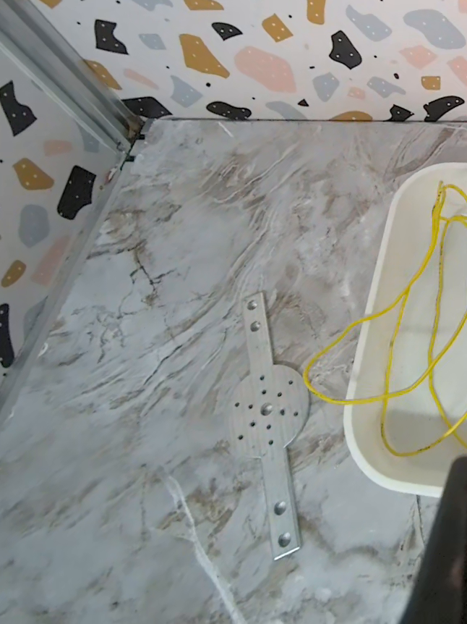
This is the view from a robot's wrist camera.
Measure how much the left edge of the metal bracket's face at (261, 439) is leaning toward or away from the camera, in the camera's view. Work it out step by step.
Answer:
Normal (right, down, forward): [-0.46, -0.37, -0.81]
Result: 26 degrees away
